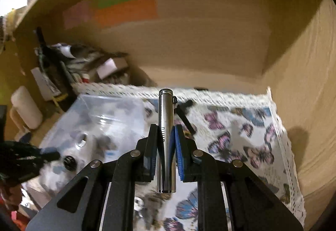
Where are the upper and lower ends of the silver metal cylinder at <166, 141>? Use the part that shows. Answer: <166, 88> and <166, 192>
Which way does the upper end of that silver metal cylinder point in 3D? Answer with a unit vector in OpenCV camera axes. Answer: (-0.01, -0.92, 0.39)
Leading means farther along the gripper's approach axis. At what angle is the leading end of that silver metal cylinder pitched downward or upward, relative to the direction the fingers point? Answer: 45° upward.
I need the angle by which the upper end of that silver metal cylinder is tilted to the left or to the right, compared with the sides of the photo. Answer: 0°.
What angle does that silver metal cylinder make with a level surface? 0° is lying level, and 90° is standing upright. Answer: 19°.
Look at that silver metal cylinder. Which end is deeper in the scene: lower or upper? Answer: The upper end.
